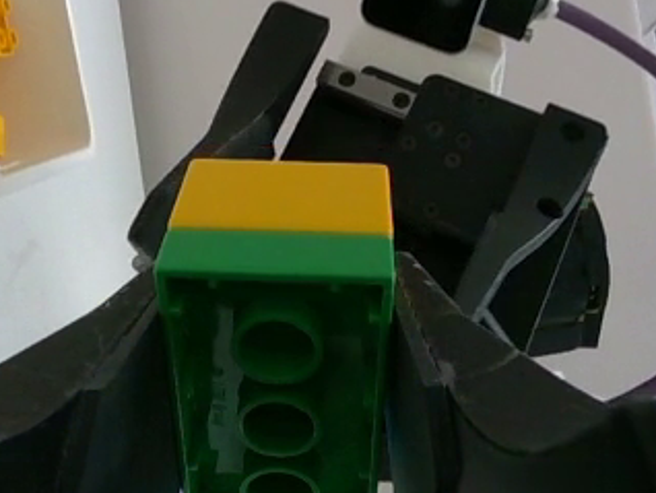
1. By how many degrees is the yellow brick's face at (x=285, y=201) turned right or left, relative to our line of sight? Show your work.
Normal (right, down, forward): [0.04, -0.79, -0.61]
Result: 1° right
